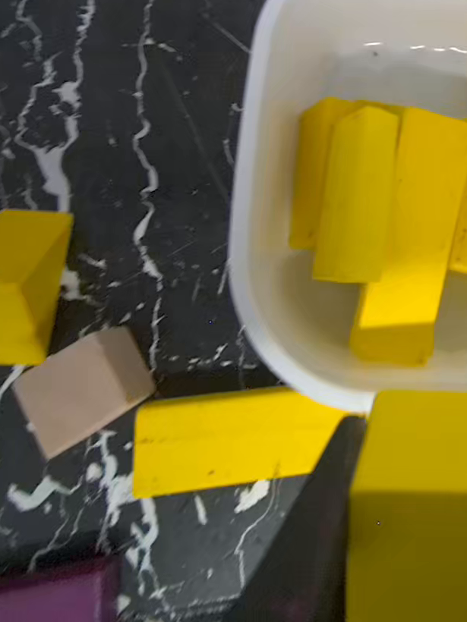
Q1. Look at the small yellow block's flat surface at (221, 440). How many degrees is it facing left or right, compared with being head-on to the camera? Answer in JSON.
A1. {"direction": "left", "degrees": 12}

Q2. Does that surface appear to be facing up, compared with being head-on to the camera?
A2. no

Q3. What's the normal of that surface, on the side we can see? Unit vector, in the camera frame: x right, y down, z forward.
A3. [-0.21, 0.08, -0.98]

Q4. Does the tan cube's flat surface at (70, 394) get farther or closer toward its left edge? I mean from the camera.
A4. farther

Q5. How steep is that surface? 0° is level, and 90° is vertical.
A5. 3 degrees

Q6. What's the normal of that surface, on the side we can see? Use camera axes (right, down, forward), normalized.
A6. [-0.26, 0.03, -0.96]

